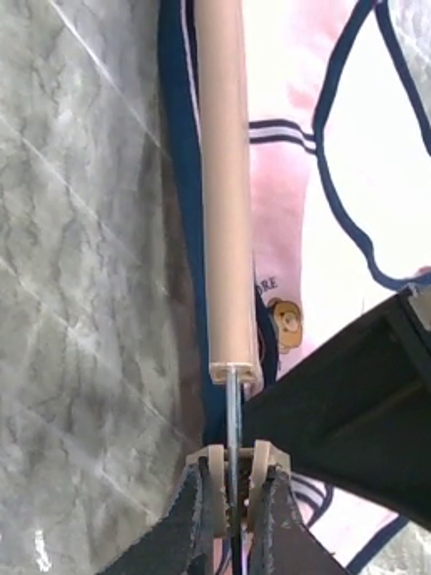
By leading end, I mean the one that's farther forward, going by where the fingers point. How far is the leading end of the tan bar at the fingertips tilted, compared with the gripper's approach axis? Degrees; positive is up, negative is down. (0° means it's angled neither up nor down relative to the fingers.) 42
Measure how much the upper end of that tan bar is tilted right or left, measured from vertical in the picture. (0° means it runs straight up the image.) 2 deg left
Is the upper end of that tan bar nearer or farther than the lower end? farther
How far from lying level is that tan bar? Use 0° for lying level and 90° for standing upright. 0 deg
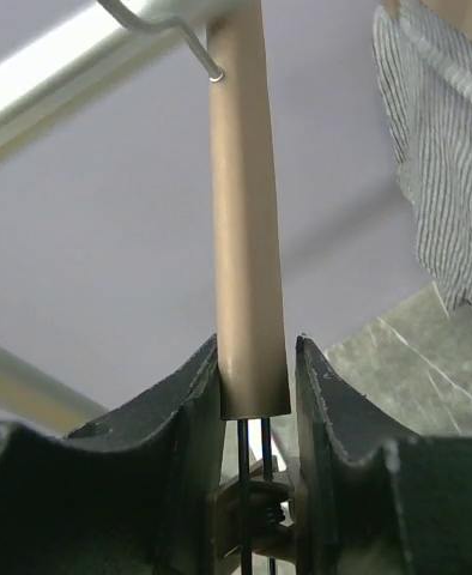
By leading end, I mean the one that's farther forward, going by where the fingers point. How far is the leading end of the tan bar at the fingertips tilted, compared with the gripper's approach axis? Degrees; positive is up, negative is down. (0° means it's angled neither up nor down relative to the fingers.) 28
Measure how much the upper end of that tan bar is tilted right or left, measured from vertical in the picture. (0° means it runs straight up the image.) 3 deg left
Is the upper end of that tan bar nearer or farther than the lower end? farther
